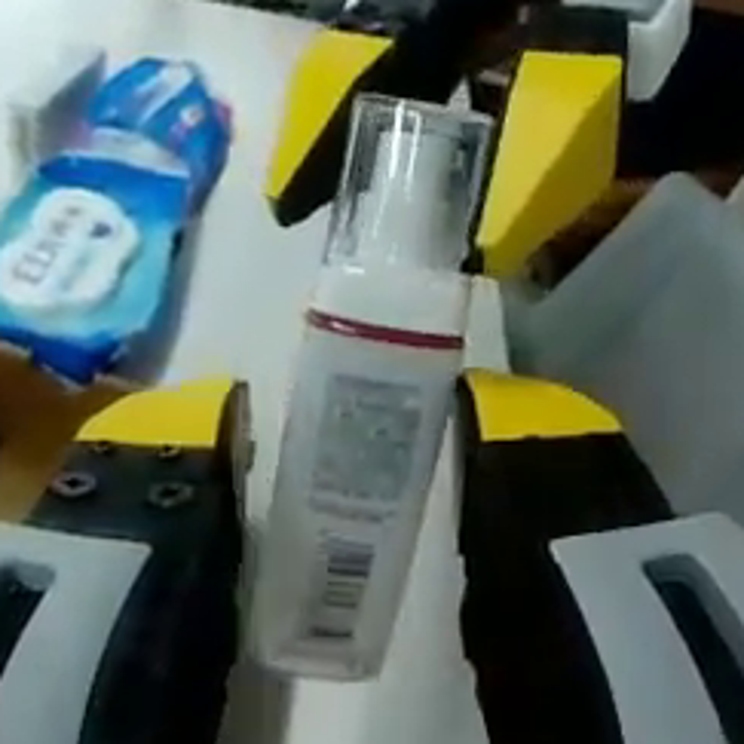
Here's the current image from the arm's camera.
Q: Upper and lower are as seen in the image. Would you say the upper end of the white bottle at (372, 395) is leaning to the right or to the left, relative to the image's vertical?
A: Right.
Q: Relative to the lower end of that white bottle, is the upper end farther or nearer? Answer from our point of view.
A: Nearer.
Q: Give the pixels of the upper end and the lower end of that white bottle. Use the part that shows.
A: (422, 104) and (311, 677)
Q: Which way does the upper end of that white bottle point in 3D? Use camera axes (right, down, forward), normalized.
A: [0.17, -0.96, -0.23]
